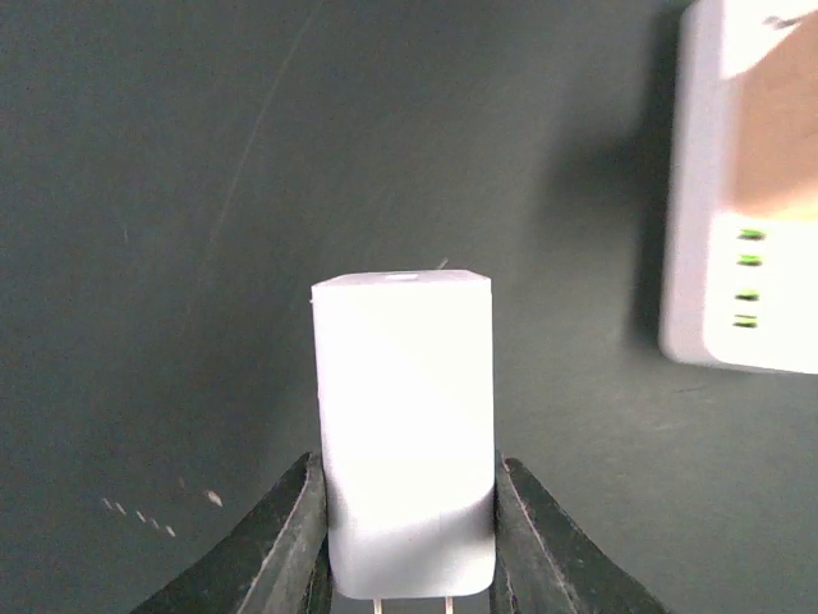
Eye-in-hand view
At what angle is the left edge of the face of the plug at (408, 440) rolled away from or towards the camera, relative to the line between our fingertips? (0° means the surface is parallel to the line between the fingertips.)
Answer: 1° away.
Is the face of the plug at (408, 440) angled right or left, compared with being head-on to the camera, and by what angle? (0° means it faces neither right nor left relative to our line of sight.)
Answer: 2° left.
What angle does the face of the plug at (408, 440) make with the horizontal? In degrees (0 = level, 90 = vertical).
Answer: 9°.
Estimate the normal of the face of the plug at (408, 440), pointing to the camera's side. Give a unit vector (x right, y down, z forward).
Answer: [-0.03, 0.06, -1.00]
